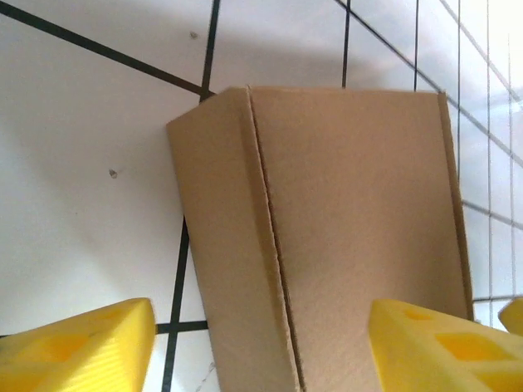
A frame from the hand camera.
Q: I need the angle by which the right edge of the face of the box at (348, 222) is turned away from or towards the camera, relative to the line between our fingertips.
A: 39° away from the camera
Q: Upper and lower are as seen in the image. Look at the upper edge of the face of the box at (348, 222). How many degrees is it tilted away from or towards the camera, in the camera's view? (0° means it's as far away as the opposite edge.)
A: 0°
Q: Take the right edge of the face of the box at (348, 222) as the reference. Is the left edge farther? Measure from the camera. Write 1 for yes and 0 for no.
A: 0
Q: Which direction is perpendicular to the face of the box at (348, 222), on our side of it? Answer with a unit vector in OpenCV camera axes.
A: (0.63, -0.06, -0.77)
